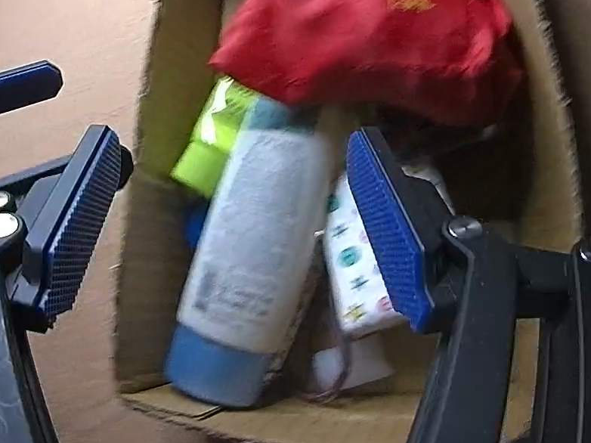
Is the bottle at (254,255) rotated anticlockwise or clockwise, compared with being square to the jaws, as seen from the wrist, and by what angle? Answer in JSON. {"direction": "clockwise", "degrees": 19}
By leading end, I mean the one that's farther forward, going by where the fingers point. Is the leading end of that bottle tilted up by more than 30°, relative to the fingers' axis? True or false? True.
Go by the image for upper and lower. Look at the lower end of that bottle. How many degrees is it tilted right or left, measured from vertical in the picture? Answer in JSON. {"direction": "left", "degrees": 16}
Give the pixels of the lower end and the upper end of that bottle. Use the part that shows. (207,401) and (294,104)
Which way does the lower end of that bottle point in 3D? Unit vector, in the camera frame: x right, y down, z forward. x=-0.24, y=0.97, z=0.02
